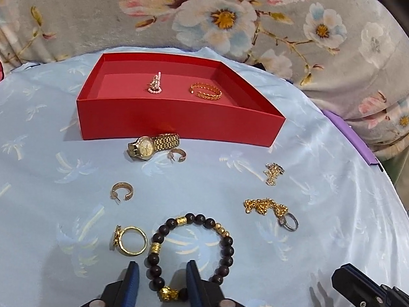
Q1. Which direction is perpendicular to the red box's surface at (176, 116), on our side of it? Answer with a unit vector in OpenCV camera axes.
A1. x=0.26, y=0.65, z=-0.71

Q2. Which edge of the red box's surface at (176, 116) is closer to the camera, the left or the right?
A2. left

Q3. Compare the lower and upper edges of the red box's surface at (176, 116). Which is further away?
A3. lower

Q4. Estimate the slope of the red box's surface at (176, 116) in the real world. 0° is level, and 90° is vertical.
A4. 89°

